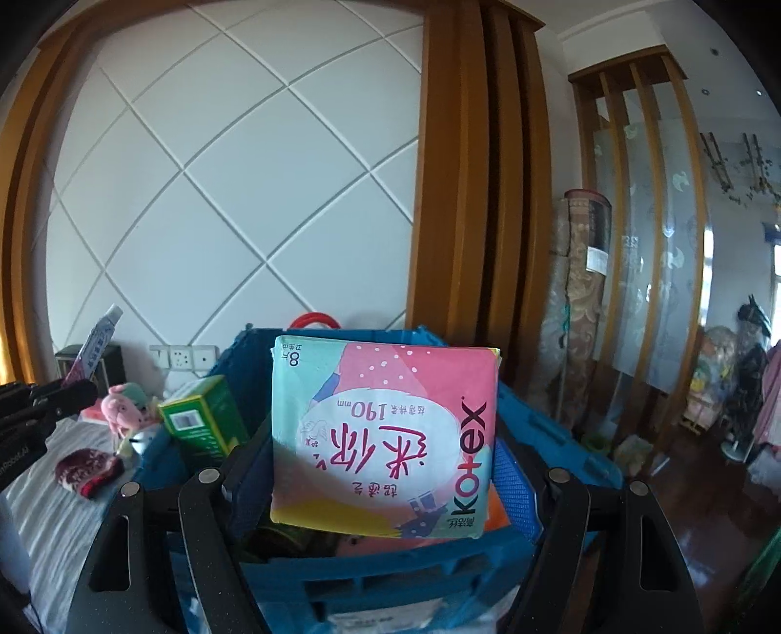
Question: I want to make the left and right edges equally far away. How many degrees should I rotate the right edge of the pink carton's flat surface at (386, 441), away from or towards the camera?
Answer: turn it 1° away from the camera

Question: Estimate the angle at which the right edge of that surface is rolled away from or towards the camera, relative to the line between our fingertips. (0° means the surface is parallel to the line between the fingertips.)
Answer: 1° towards

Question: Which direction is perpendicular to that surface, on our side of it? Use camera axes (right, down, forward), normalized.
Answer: [0.00, -0.29, -0.96]

